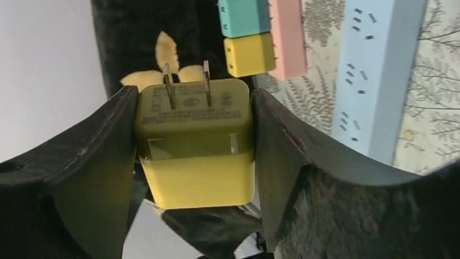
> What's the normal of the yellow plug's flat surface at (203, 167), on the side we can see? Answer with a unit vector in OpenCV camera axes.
(0.03, 0.72, -0.70)
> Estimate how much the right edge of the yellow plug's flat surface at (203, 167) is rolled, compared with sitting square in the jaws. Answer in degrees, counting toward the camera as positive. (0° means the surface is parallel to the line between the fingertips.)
1
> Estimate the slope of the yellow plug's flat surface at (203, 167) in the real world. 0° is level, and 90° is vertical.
72°.
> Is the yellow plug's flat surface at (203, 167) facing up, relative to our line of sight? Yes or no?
No.
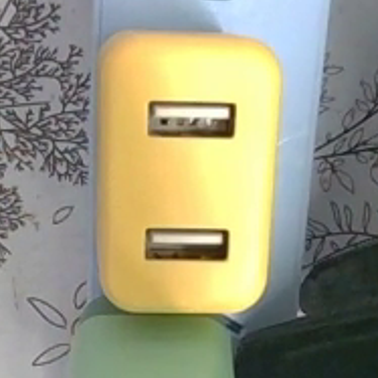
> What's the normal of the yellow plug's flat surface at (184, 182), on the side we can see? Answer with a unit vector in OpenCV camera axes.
(0.08, 0.15, -0.98)
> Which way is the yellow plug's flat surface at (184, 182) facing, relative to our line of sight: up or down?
Down.
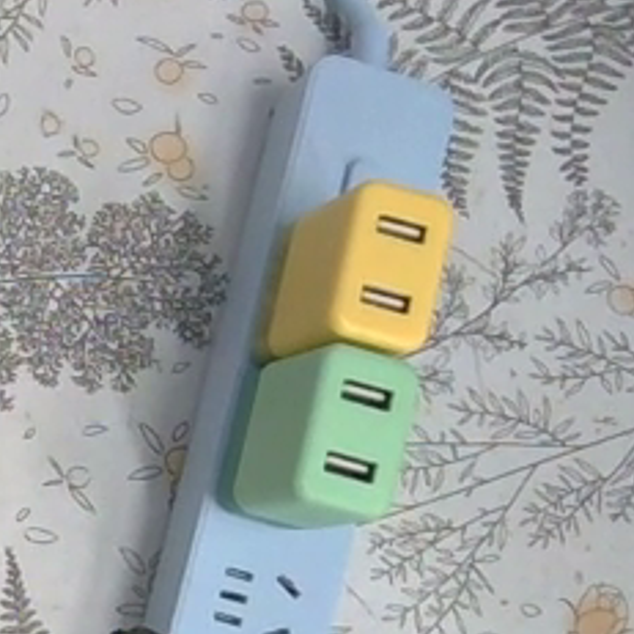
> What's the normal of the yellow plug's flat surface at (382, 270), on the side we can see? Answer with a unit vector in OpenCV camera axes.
(0.46, -0.20, -0.86)
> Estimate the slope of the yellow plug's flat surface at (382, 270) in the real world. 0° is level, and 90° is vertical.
1°.
